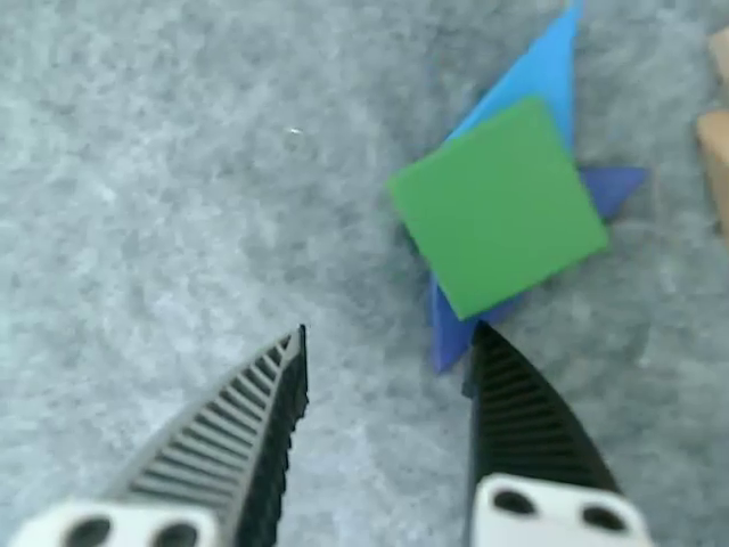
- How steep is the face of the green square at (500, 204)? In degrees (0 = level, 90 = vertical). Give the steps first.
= Normal (right, down, forward): (-0.10, 0.15, -0.98)
Up: (-0.13, 0.13, -0.98)
Result: 2 deg
